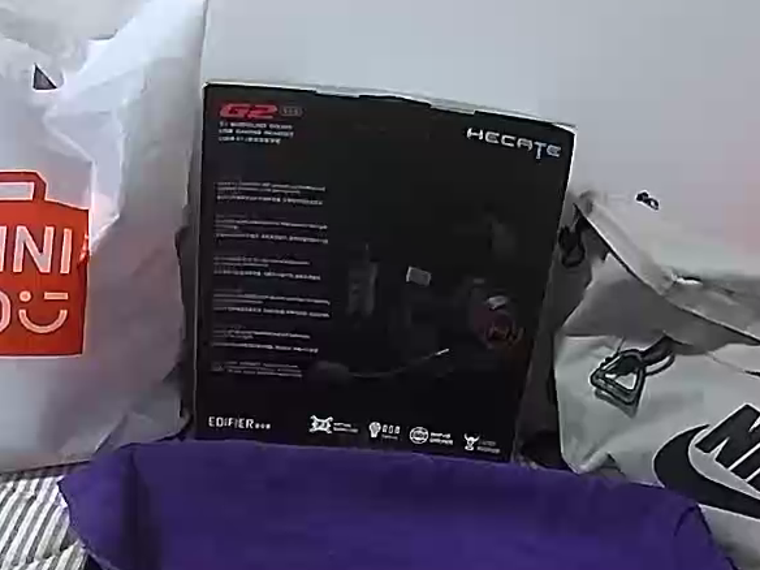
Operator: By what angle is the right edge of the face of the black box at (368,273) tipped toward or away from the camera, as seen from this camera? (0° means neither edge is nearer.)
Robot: 4 deg away
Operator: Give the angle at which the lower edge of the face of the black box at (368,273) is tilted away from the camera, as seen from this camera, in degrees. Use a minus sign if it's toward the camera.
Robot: 13
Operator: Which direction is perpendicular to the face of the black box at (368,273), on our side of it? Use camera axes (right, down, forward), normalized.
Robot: x=0.08, y=0.24, z=-0.97
